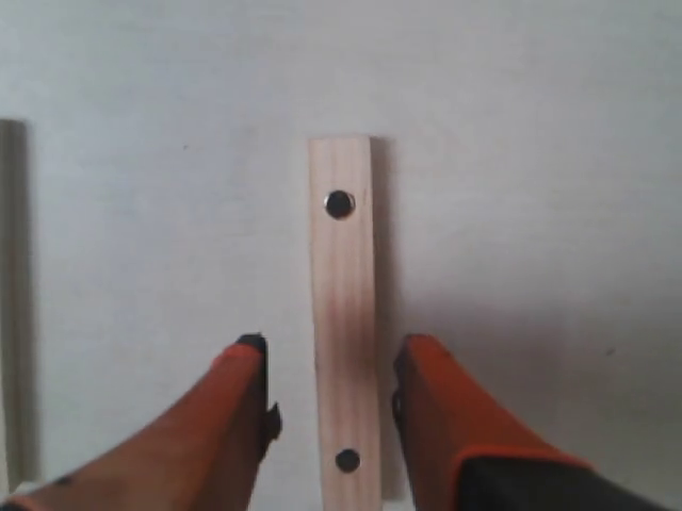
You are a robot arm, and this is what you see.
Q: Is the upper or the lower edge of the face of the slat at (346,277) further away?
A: lower
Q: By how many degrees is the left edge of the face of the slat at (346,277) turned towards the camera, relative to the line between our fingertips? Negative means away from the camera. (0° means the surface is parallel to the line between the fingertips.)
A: -1
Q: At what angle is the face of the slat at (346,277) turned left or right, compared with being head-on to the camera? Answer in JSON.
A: {"direction": "right", "degrees": 1}
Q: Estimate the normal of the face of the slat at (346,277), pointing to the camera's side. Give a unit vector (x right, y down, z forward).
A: [0.00, 0.14, -0.99]
